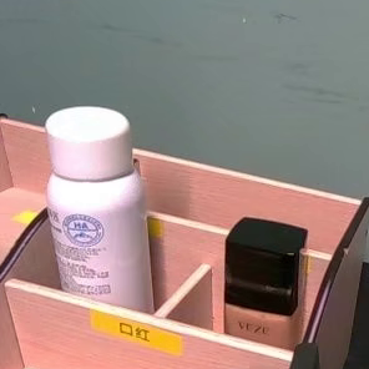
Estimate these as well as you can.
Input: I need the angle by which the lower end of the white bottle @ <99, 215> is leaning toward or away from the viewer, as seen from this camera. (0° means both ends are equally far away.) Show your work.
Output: Ends: lower <113, 321>; upper <85, 107>
Axis, upper to lower (right, down, forward): [0.04, 0.93, 0.37]
Result: Away from the viewer by 25 degrees.
